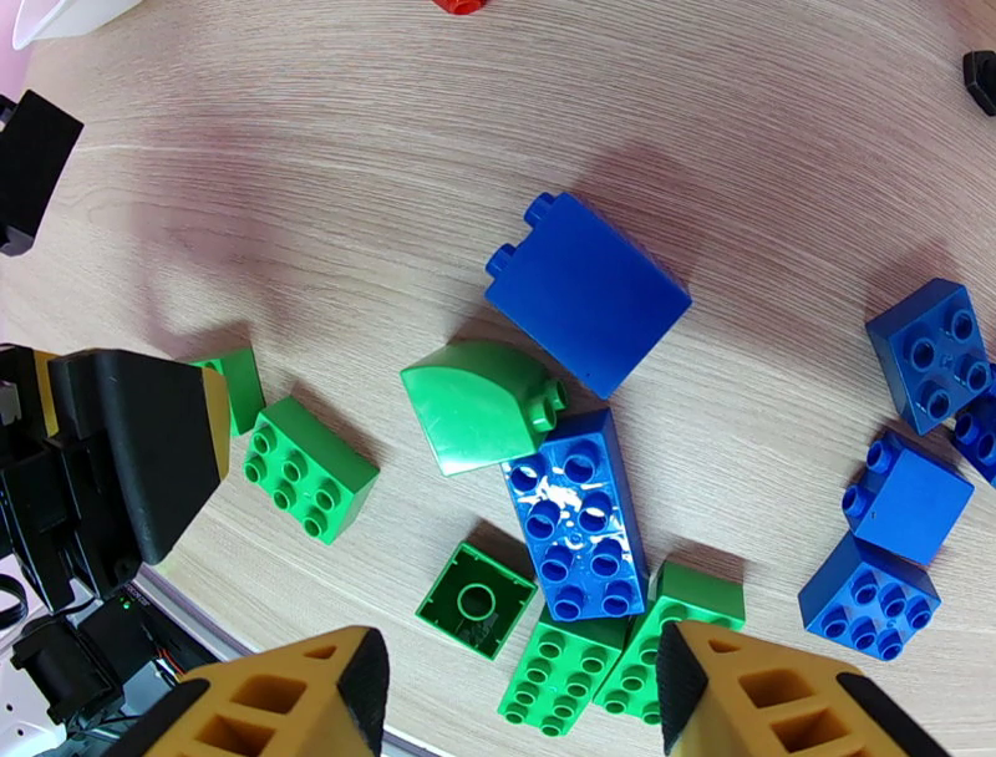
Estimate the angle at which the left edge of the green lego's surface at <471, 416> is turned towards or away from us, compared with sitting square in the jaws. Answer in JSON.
{"direction": "away", "degrees": 16}
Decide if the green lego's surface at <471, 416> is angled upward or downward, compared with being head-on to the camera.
down
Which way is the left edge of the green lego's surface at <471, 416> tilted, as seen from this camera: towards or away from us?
away
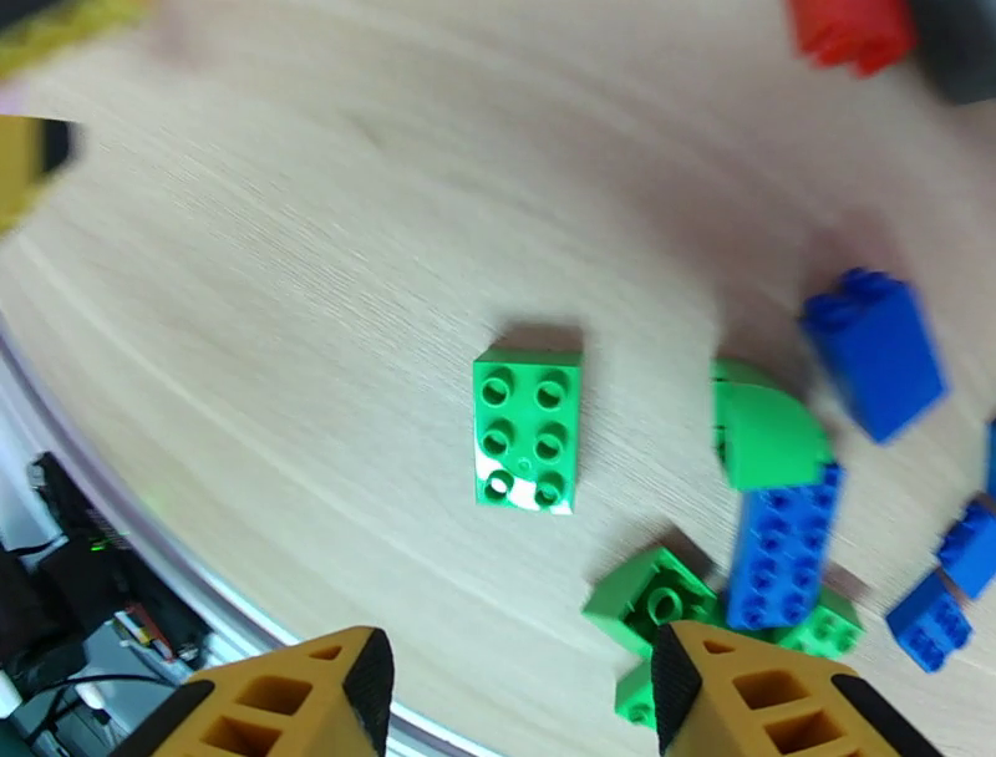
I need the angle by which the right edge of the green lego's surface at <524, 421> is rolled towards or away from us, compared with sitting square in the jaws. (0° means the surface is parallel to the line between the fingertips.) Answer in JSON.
{"direction": "towards", "degrees": 10}
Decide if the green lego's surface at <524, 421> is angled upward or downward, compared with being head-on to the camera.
down
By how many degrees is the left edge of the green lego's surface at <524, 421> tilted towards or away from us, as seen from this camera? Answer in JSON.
{"direction": "away", "degrees": 10}
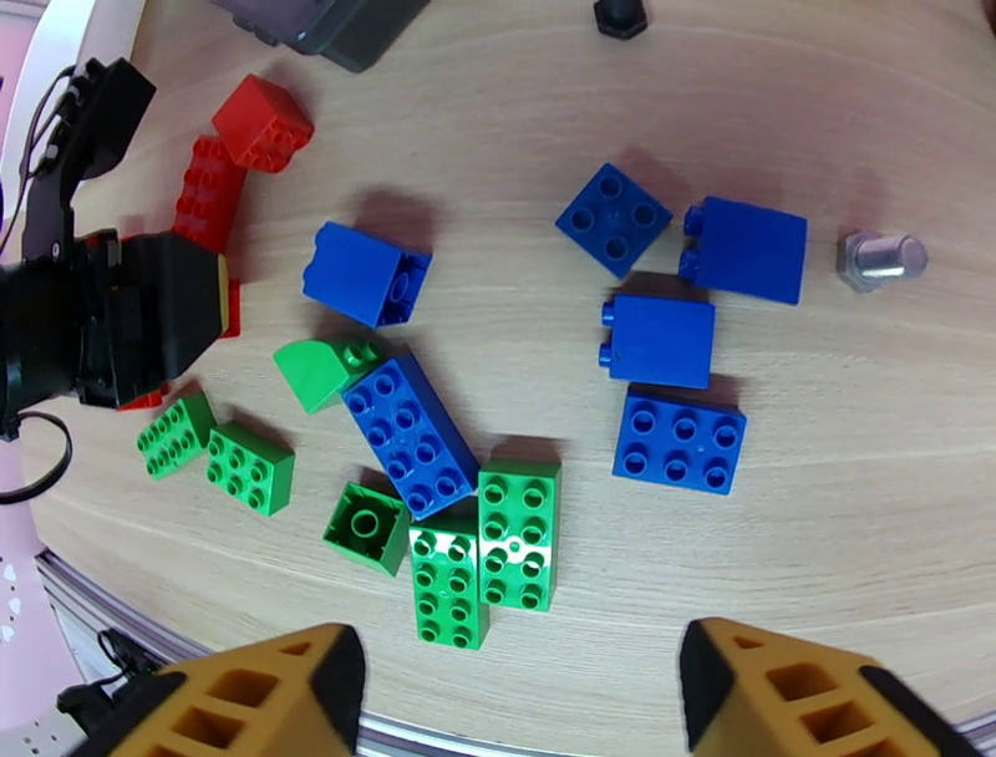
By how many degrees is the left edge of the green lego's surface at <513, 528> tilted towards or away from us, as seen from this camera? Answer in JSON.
{"direction": "away", "degrees": 15}
